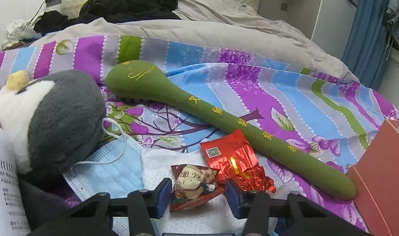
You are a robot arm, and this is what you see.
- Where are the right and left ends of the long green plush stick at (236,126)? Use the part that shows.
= (354,195) and (111,66)
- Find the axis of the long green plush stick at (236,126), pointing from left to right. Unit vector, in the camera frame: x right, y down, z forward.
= x=0.83, y=0.44, z=-0.35
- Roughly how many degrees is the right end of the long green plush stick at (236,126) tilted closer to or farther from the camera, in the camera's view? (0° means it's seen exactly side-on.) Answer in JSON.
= {"direction": "closer", "degrees": 17}
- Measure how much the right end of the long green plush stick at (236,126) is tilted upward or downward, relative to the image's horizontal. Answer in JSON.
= {"direction": "down", "degrees": 28}
